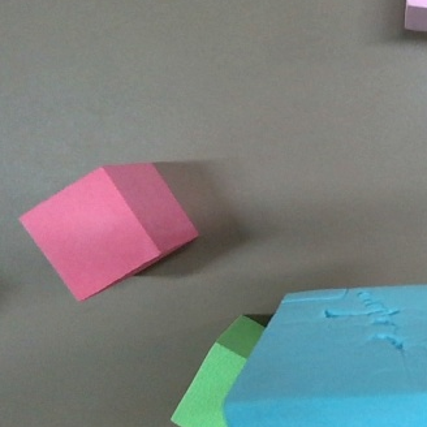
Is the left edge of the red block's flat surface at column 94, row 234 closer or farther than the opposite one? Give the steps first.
Normal (right, down, forward): x=-0.36, y=0.14, z=-0.92
Result: farther
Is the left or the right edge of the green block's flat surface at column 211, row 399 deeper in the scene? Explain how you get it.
Normal (right, down, forward): x=-0.37, y=0.11, z=-0.92
Result: left
